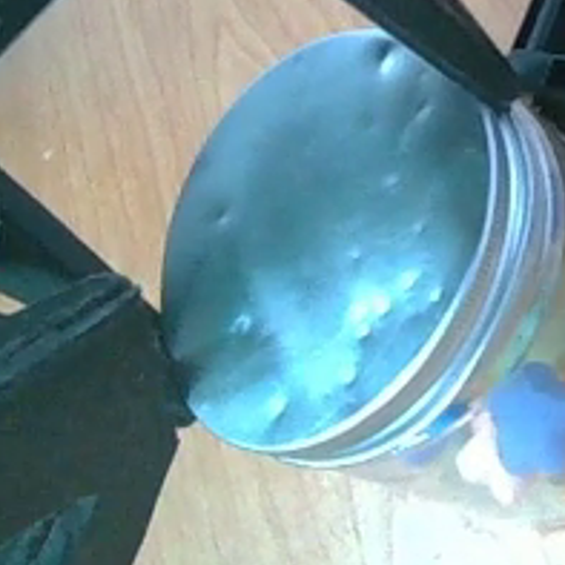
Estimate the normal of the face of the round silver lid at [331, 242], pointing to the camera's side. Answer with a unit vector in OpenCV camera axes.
x=-0.66, y=-0.23, z=-0.71
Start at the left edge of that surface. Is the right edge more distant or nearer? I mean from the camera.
nearer
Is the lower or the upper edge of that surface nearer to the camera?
lower
